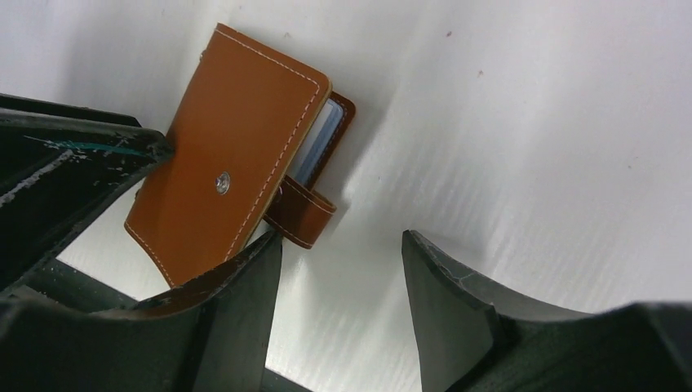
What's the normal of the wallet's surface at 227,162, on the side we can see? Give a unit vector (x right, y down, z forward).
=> (-0.55, -0.10, -0.83)
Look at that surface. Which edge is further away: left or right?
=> Left.
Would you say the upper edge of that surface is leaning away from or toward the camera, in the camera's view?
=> Away.
